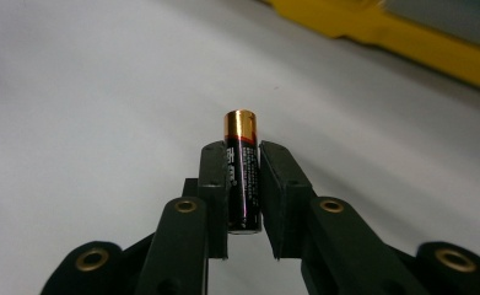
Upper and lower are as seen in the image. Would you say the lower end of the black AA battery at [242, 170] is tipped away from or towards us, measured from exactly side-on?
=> Towards
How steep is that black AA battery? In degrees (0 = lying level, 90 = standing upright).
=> 8 degrees
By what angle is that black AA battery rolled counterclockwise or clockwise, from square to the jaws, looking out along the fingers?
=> 2 degrees CCW
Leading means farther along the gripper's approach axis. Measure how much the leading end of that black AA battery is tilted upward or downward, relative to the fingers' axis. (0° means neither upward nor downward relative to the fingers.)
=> 50 degrees up
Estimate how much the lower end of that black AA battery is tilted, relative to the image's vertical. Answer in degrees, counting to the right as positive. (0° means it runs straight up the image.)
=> 3
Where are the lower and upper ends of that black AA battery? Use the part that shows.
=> [246, 233] and [239, 109]
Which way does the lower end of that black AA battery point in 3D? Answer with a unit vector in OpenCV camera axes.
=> [0.05, 0.93, -0.37]
